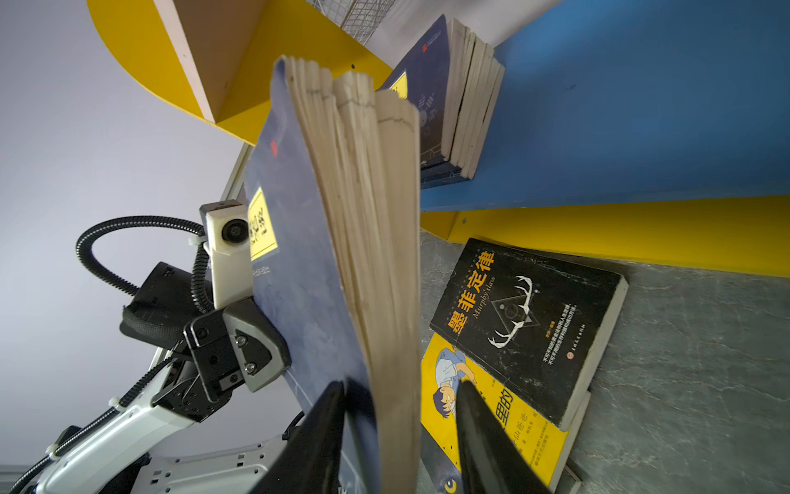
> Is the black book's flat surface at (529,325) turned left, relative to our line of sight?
Yes.
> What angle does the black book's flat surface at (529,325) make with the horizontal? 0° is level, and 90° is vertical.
8 degrees.
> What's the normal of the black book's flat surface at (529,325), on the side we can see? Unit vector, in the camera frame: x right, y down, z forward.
x=-0.76, y=-0.44, z=-0.48
